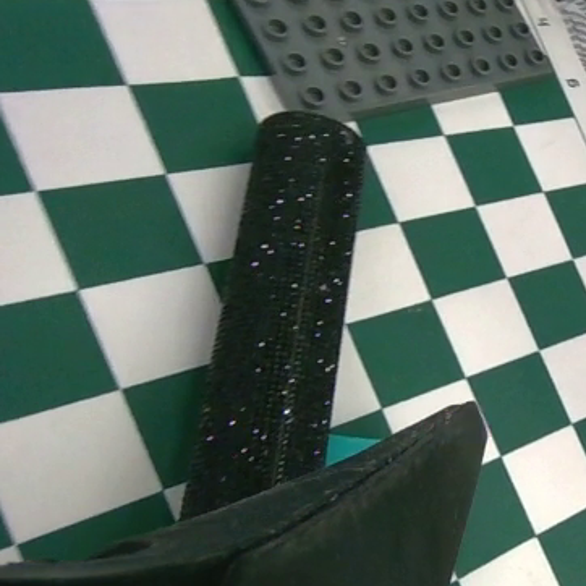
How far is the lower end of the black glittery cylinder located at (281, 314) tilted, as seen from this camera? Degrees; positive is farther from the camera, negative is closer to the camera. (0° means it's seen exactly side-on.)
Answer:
-20
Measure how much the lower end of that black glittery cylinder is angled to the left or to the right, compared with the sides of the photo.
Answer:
10 degrees left
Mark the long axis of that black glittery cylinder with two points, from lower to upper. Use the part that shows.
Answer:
(247, 520) and (315, 115)
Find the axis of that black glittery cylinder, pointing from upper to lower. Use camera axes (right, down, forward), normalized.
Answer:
[-0.15, 0.93, -0.35]
